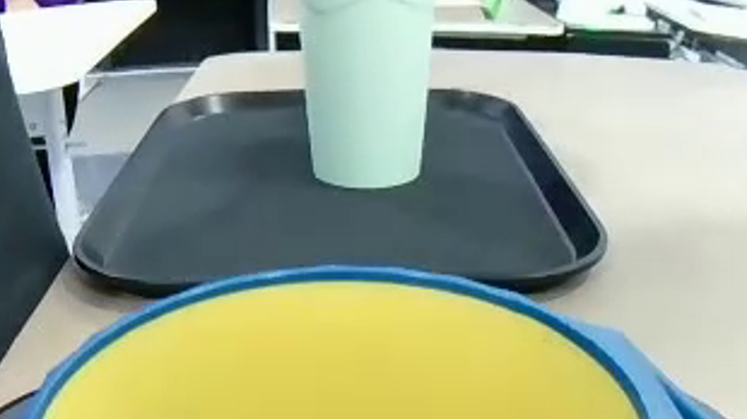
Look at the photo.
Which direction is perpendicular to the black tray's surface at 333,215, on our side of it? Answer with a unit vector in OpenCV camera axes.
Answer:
[0.01, -0.93, -0.36]
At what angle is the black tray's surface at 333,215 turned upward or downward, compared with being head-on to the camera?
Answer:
68° up.
